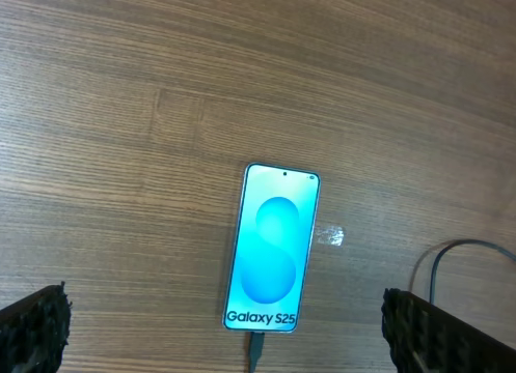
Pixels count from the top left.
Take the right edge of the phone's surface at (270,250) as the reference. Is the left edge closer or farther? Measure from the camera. Closer.
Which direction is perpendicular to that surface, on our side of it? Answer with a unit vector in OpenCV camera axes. [0.29, 0.04, -0.96]
